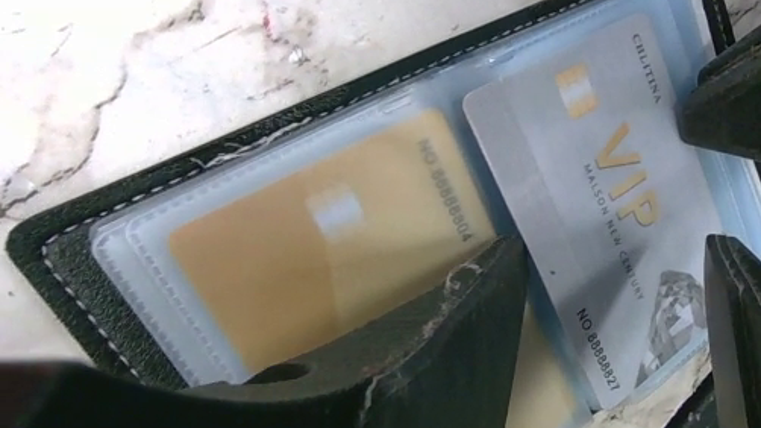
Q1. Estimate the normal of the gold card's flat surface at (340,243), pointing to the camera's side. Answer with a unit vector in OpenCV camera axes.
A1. x=0.17, y=0.15, z=-0.97

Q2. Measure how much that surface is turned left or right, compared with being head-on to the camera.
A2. 7 deg right

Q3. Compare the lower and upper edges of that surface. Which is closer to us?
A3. The upper edge

